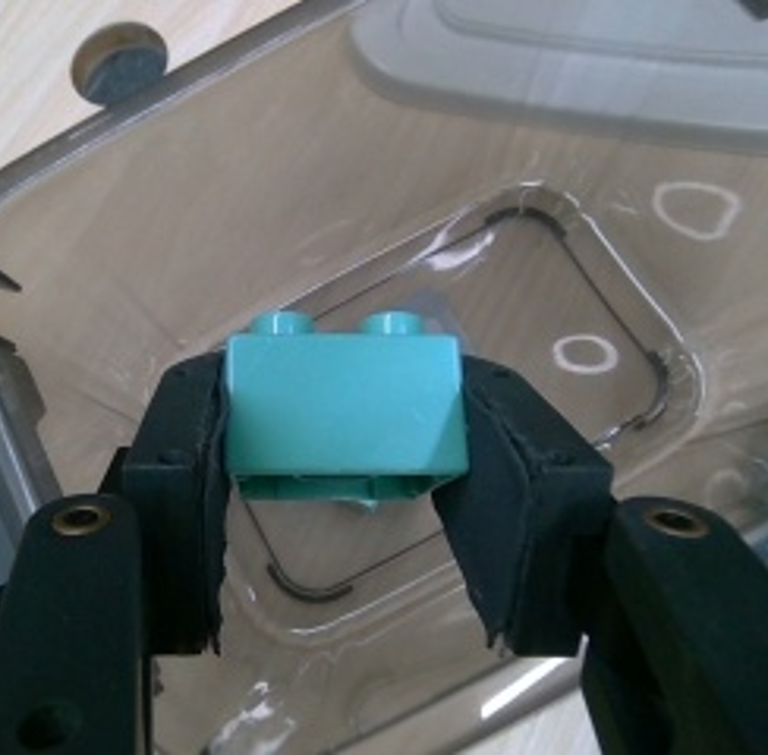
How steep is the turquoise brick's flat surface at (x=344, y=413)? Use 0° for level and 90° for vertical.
7 degrees

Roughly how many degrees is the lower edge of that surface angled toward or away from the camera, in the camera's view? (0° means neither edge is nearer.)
8 degrees toward

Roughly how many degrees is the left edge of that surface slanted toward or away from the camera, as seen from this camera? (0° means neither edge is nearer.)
4 degrees toward

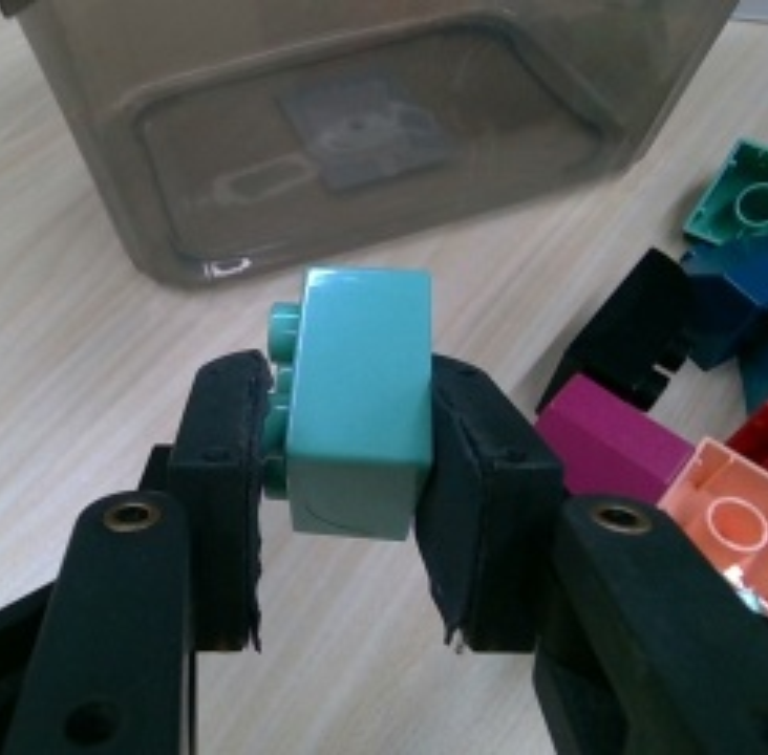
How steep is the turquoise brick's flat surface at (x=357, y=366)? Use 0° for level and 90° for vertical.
1 degree

